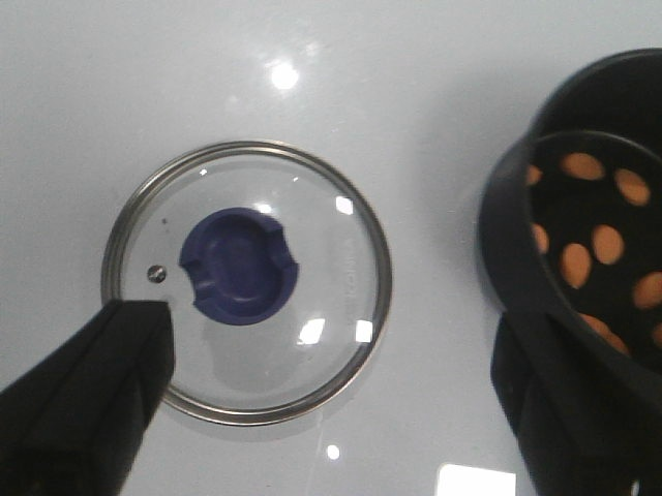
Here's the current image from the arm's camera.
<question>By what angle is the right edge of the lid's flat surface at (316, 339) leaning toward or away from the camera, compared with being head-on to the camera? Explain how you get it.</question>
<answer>Normal (right, down, forward): (0.05, -0.16, -0.99)
Result: Away from the camera by 1 degree.</answer>
